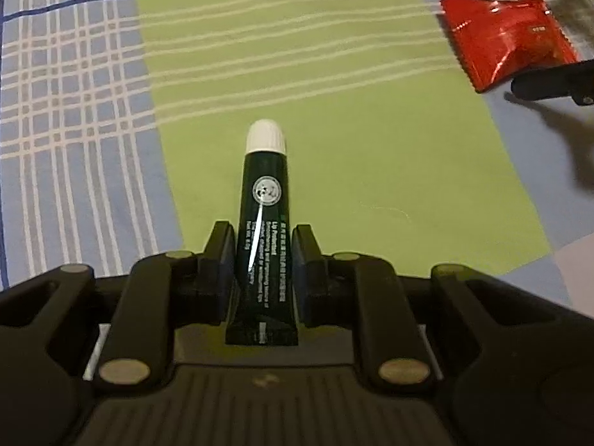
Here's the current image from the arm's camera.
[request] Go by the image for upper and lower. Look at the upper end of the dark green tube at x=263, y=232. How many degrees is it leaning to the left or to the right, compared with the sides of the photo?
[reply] Right by 2 degrees
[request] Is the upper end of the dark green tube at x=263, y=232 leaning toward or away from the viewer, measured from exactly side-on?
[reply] Away
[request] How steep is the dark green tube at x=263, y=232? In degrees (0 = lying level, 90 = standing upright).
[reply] 20 degrees
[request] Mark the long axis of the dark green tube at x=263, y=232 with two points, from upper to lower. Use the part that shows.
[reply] x=266, y=119 and x=259, y=346
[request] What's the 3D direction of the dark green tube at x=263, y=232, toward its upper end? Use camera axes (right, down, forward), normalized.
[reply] x=-0.02, y=-0.82, z=0.57
